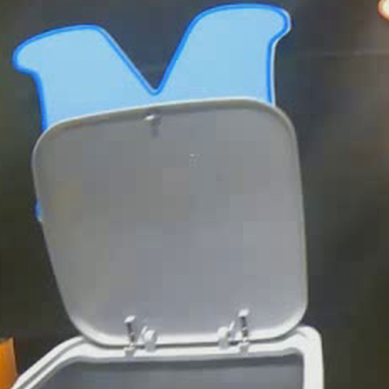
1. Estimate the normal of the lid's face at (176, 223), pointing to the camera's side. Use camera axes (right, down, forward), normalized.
[-0.18, 0.14, -0.97]
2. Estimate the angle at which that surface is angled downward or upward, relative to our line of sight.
12 degrees downward
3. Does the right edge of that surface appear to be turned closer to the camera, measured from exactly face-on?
yes
